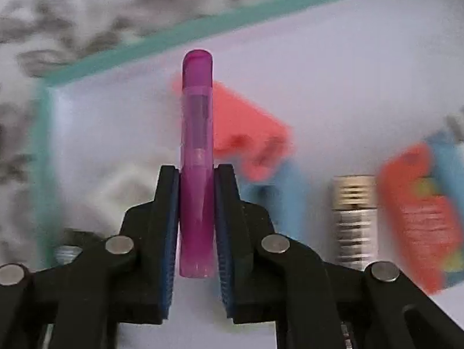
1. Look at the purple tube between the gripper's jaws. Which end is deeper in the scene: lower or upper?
Upper
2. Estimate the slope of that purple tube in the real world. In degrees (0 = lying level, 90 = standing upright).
9°
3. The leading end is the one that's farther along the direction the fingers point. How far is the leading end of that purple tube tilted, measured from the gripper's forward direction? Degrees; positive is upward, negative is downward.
40
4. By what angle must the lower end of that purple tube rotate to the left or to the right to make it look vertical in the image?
0°
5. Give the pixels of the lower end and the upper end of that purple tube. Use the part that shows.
x=196, y=277 and x=198, y=49
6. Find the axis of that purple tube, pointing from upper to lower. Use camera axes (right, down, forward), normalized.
(0.04, 0.94, -0.35)
